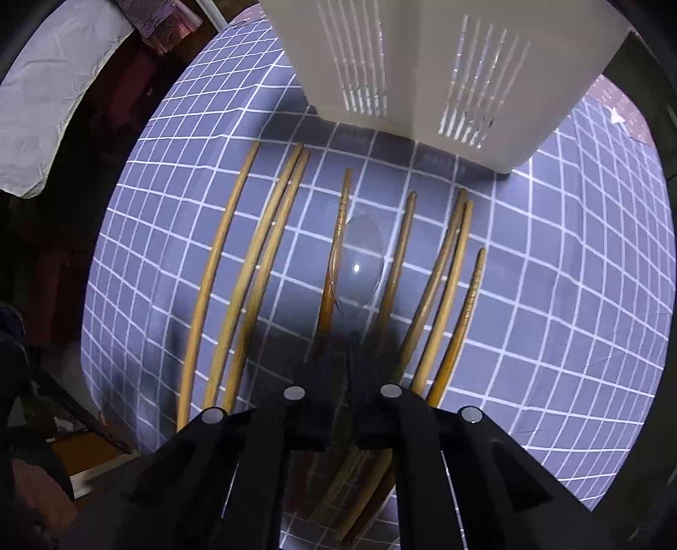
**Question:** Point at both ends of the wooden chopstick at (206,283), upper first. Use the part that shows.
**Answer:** (258,141) and (182,432)

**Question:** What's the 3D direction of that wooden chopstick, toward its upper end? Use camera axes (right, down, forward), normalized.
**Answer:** (0.29, -0.96, 0.05)

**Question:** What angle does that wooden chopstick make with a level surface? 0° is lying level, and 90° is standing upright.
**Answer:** 0 deg

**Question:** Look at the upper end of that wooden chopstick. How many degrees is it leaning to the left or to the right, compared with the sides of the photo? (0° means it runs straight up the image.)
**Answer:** 15 deg to the right

